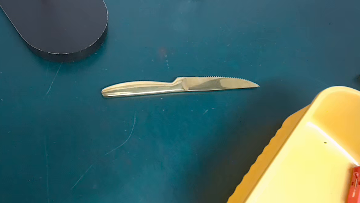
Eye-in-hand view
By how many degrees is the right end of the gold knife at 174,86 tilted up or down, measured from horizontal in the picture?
4° up
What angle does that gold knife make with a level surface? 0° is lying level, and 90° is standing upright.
0°
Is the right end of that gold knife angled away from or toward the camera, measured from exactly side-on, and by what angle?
23° away
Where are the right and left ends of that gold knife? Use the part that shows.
258,80 and 101,91
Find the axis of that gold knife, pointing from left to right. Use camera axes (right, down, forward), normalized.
x=0.93, y=-0.07, z=0.36
